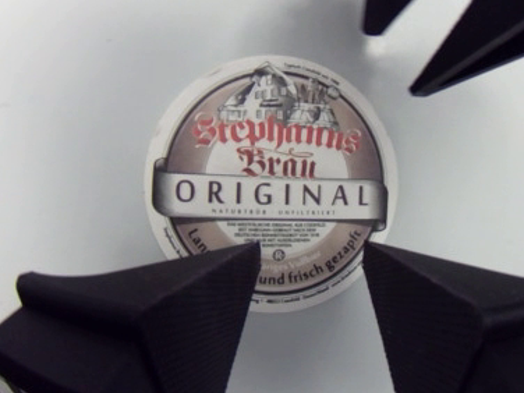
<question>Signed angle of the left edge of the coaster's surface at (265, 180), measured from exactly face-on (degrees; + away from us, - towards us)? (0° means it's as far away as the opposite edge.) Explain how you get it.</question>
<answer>Normal (right, down, forward): [0.10, 0.01, -1.00]
Result: -6</answer>
